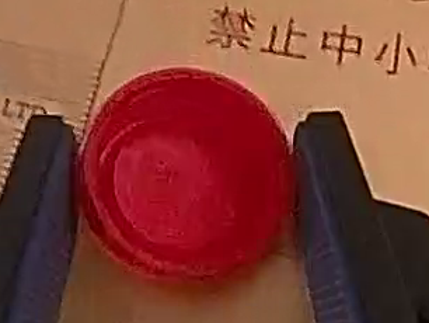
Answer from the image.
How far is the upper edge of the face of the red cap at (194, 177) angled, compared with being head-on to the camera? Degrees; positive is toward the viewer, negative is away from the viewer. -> -5
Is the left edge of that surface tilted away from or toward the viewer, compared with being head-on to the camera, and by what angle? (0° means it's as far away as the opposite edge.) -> 4 degrees away from the viewer.
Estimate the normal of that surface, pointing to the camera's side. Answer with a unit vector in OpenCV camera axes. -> x=-0.05, y=-0.10, z=-0.99
